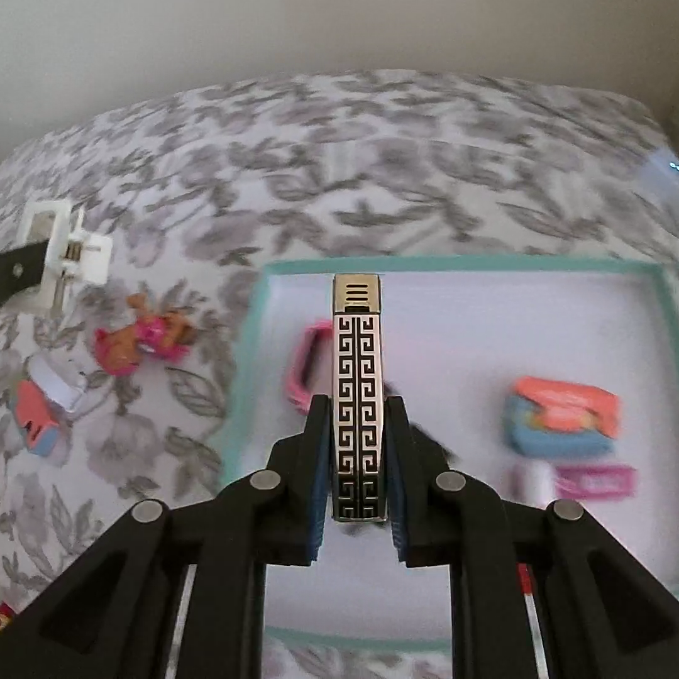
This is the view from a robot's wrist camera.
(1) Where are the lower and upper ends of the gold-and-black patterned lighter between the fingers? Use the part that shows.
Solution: (360, 521) and (356, 273)
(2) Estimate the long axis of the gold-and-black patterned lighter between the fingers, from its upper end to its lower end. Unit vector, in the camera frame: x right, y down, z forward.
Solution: (0.00, 0.94, -0.35)
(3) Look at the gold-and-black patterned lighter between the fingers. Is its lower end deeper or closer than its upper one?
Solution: closer
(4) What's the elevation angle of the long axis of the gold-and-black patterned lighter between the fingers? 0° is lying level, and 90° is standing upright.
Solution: 5 degrees
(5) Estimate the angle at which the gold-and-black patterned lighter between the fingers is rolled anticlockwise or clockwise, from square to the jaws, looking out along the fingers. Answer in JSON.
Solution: {"direction": "anticlockwise", "degrees": 1}
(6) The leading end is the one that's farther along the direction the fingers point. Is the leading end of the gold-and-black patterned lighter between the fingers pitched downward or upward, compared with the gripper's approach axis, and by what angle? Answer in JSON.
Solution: {"direction": "up", "degrees": 49}
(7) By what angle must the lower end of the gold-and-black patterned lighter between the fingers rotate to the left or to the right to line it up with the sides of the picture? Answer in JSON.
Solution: {"turn": "left", "degrees": 1}
